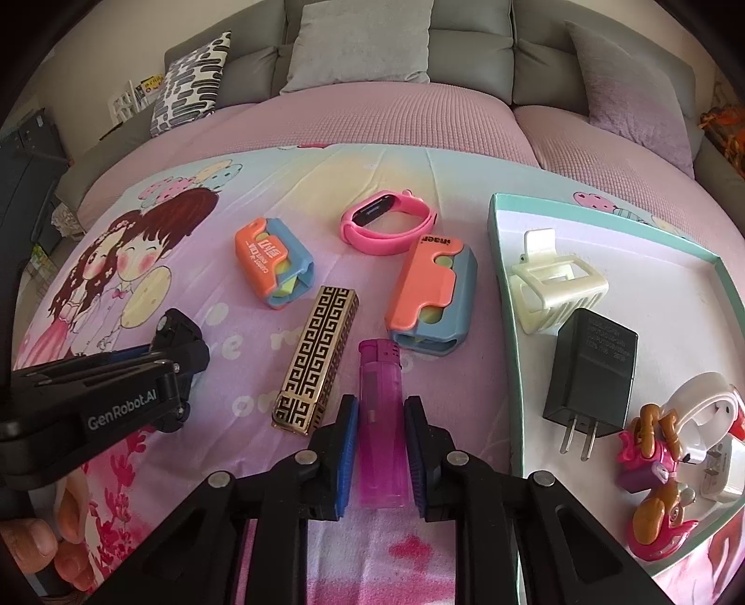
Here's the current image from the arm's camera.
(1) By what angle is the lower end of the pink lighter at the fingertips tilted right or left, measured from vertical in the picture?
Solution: 1° right
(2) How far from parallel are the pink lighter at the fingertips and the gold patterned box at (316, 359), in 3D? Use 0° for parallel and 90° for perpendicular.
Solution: 17°
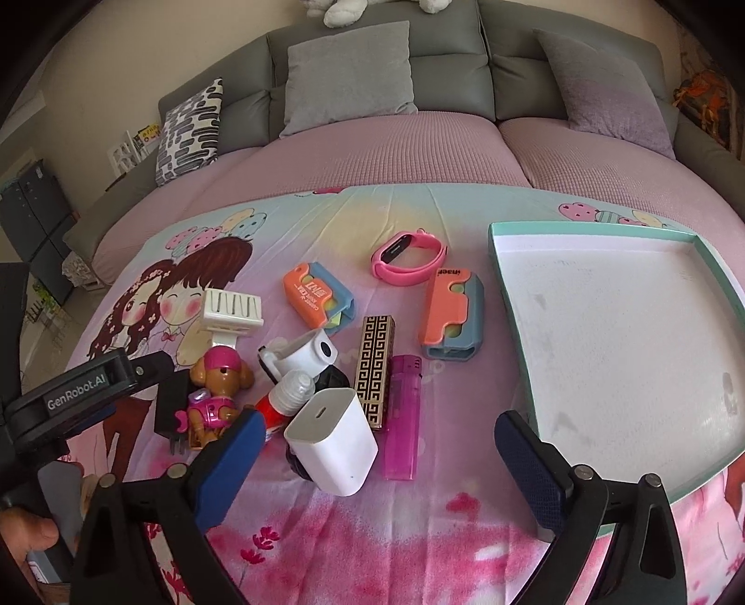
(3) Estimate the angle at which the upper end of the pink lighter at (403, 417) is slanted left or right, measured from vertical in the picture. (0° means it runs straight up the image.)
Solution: 4° right
